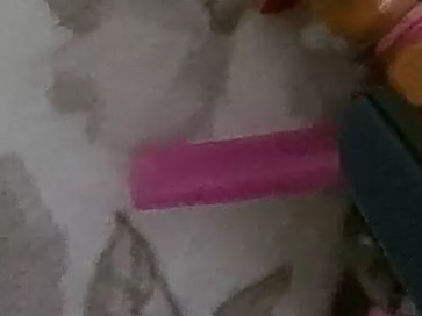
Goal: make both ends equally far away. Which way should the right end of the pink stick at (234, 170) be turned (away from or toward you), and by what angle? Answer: turn it 3° toward me
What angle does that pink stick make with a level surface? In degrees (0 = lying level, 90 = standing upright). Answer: 13°
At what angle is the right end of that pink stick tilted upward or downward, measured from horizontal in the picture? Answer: 7° upward
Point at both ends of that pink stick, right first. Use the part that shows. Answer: (338, 155) and (128, 181)
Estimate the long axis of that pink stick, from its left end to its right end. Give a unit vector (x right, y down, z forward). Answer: [0.99, -0.10, 0.03]
